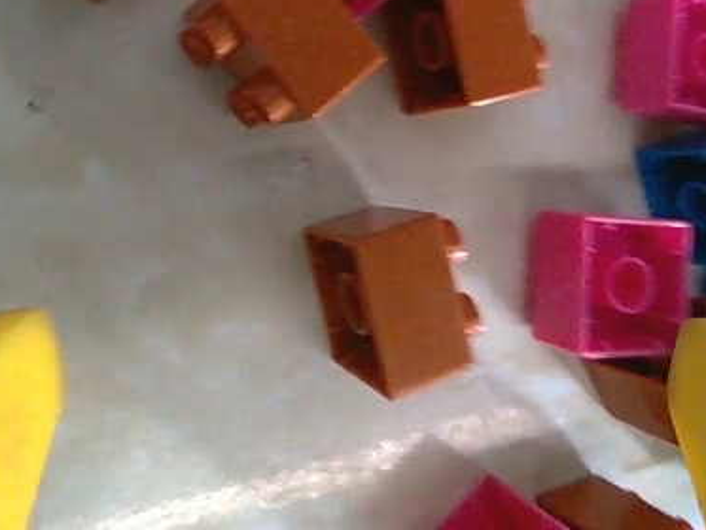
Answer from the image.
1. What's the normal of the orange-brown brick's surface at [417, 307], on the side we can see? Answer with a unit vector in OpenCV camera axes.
[0.33, 0.13, -0.93]
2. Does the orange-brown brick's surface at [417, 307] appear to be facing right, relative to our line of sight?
yep
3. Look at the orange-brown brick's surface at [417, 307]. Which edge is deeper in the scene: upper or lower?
the lower edge
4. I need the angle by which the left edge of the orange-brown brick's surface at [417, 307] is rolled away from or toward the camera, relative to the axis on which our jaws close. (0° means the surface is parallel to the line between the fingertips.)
toward the camera by 20 deg
